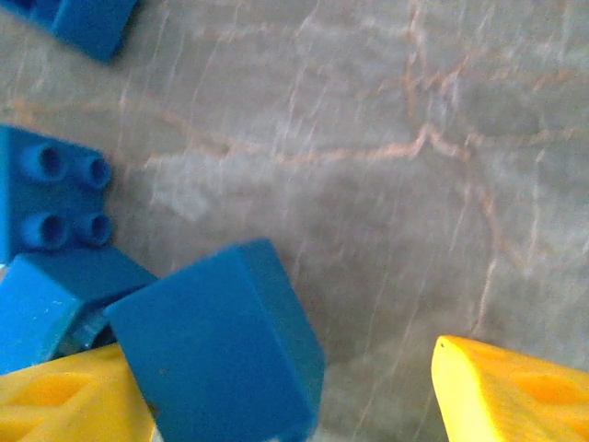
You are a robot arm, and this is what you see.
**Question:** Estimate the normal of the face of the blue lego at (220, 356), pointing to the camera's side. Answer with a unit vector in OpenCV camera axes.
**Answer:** (-0.09, -0.05, -0.99)

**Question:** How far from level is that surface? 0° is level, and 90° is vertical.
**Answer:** 4°

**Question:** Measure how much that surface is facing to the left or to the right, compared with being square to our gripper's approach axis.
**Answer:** 5° to the left

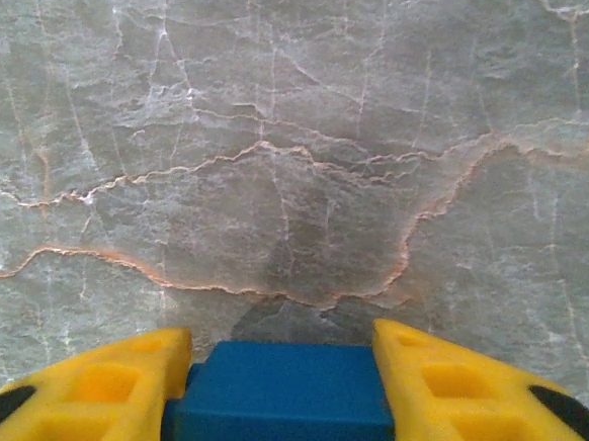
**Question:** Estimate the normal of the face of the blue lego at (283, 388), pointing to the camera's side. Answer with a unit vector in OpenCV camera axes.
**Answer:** (0.03, -0.99, -0.16)

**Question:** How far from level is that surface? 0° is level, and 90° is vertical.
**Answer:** 86°

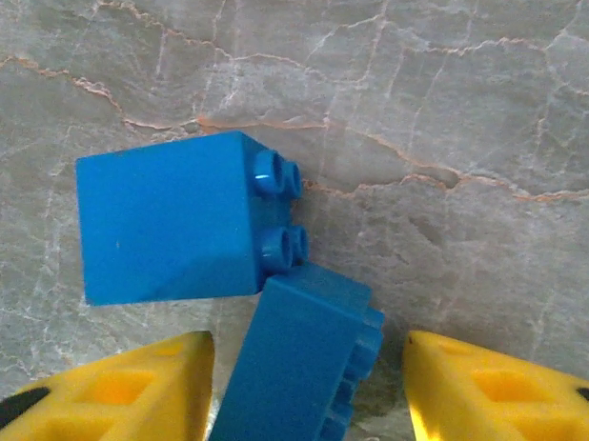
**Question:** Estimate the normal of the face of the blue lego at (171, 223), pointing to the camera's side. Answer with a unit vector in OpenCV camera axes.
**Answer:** (-0.26, 0.00, -0.97)

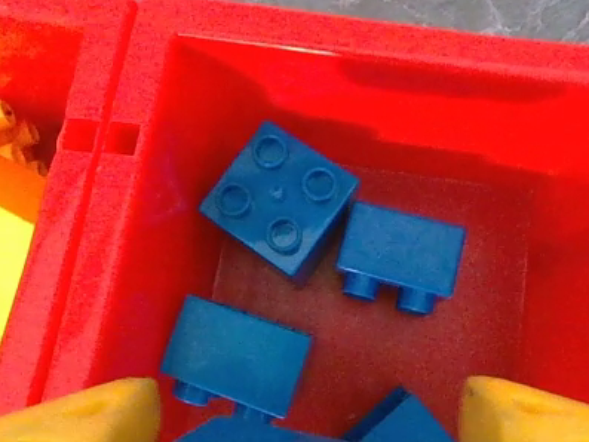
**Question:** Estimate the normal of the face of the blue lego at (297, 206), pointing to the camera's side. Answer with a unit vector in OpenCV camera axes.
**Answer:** (-0.07, -0.14, -0.99)

